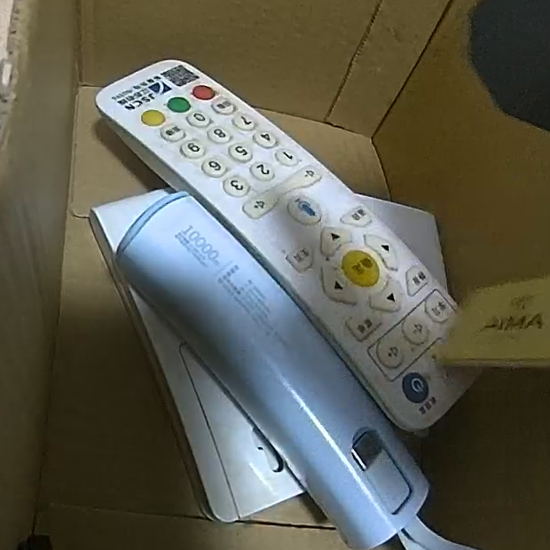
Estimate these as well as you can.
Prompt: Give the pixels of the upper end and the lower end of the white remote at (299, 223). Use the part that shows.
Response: (116, 69) and (449, 408)

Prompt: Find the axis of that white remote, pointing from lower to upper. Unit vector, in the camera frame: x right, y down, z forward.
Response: x=-0.65, y=-0.70, z=0.29

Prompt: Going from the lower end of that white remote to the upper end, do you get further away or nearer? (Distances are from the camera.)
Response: Further away.

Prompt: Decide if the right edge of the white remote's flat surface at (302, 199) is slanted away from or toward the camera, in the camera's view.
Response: Away from the camera.

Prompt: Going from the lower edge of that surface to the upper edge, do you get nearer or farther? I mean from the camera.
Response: Farther.

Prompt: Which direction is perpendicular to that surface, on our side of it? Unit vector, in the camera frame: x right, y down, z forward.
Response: x=0.20, y=-0.54, z=-0.82

